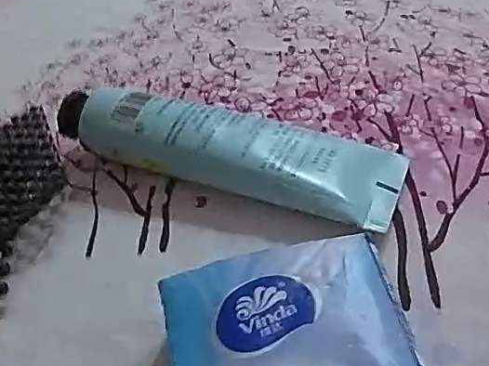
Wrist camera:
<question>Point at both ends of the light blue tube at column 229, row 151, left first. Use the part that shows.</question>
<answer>column 60, row 108 and column 399, row 199</answer>
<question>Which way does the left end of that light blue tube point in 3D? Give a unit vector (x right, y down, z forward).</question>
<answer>(-0.90, -0.26, 0.35)</answer>
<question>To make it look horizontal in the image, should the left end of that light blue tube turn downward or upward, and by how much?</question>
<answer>turn it down by 15 degrees</answer>
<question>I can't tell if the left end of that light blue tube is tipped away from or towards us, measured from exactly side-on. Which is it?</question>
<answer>away</answer>
